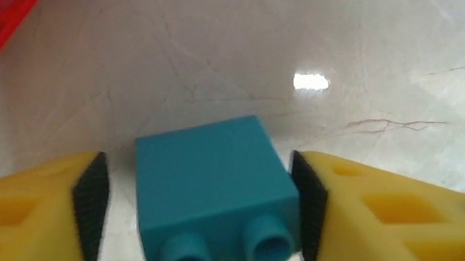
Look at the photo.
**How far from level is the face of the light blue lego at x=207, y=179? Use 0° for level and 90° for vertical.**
89°

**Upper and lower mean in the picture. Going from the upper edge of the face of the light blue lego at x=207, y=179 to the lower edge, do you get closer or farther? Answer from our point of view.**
closer

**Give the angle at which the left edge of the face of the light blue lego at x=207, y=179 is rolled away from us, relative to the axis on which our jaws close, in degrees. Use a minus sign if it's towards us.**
5

